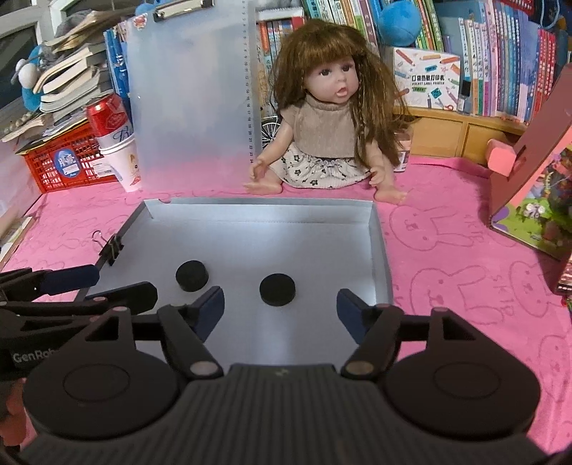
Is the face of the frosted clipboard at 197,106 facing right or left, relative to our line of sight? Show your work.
Normal (right, down, forward): (-0.14, 0.42, -0.90)
Result: Left
